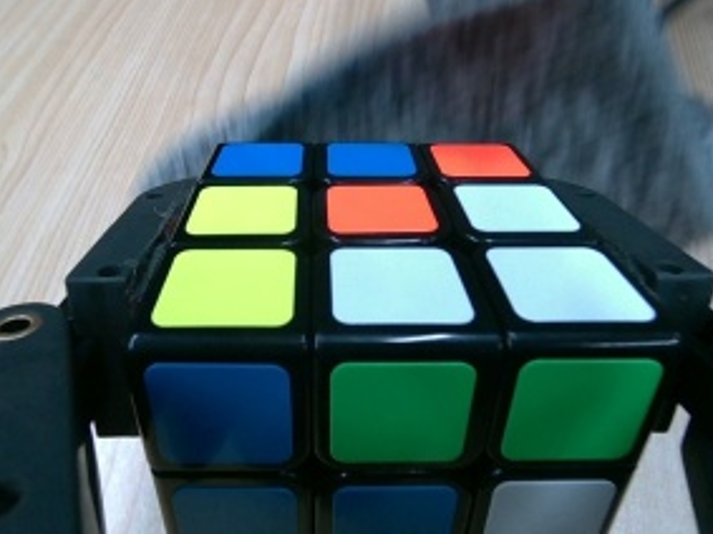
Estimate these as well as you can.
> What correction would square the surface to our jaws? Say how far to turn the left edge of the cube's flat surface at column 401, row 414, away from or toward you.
0 degrees.
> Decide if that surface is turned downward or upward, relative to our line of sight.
Down.
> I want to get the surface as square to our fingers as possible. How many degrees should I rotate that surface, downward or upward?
Turn it up by 7 degrees.
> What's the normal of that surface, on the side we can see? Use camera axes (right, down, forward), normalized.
[0.05, 0.47, -0.88]
